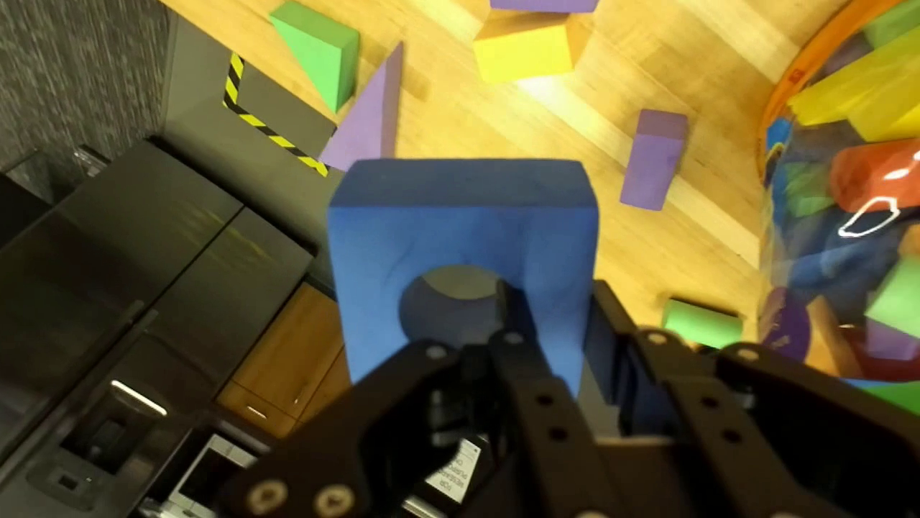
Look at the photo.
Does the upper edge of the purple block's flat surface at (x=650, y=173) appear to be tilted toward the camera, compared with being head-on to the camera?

Yep.

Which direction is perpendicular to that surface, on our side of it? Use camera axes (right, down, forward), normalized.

x=-0.35, y=0.65, z=-0.67

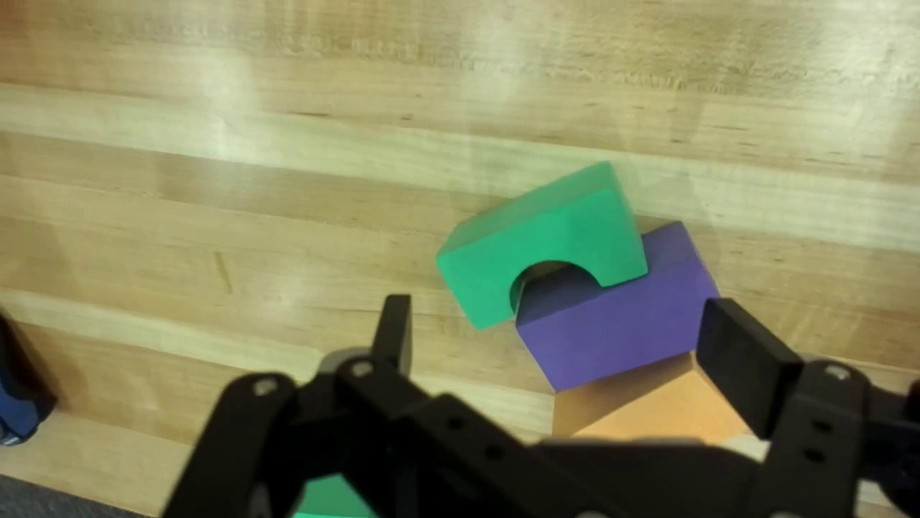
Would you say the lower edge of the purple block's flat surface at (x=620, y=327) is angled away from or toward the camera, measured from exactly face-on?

Away.

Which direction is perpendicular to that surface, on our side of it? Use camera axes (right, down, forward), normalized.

x=-0.24, y=0.41, z=-0.88

